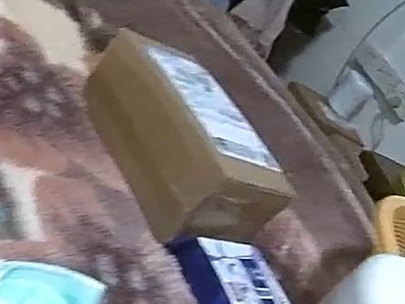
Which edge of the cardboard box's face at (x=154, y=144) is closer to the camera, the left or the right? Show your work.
Normal (right, down, forward): [-0.64, -0.20, -0.74]
Result: The right edge.

